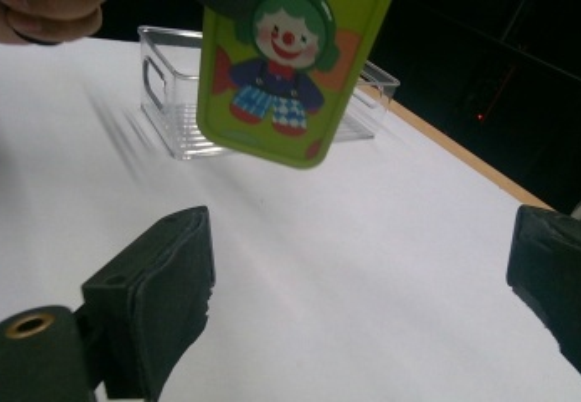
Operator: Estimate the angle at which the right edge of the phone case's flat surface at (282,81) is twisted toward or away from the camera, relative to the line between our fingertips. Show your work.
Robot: Normal (right, down, forward): x=-0.16, y=0.67, z=-0.72
Line between the fingertips: x=1.00, y=0.01, z=-0.10
Result: 5 degrees toward the camera
